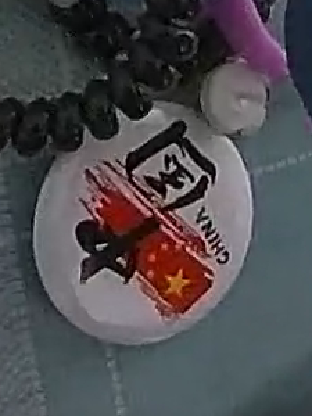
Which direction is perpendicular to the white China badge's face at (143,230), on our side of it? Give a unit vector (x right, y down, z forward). (0.55, 0.09, -0.83)
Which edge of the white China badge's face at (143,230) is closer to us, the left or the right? Left.
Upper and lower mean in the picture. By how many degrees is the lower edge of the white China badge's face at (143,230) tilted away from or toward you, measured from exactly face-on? 8 deg away.
